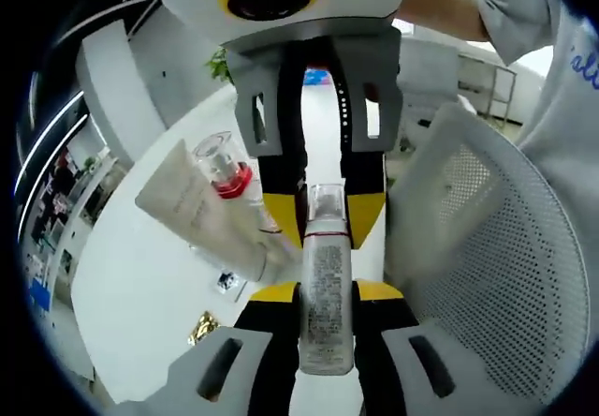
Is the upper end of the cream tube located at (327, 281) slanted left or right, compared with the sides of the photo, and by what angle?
0°

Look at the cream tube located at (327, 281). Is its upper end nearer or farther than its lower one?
farther

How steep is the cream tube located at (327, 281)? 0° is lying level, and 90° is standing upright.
2°

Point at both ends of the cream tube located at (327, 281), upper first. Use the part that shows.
(326, 185) and (326, 375)

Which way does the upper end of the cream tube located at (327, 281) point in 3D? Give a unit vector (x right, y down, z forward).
(0.08, -0.80, 0.59)

